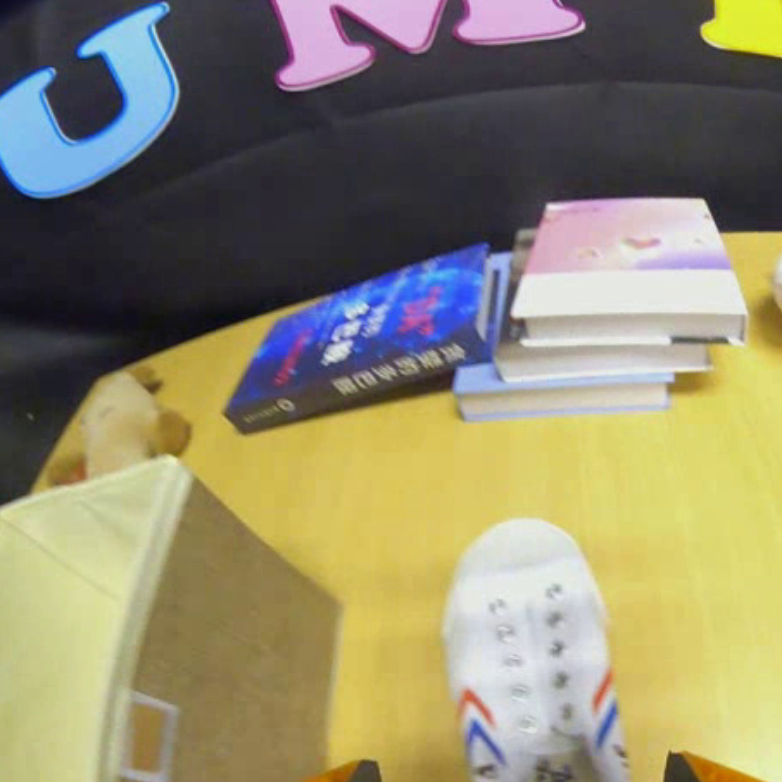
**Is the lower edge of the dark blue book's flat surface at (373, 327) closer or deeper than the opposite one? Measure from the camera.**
closer

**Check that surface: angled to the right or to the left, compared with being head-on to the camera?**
to the left

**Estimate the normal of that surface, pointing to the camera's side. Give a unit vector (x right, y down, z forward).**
(-0.48, -0.71, -0.52)

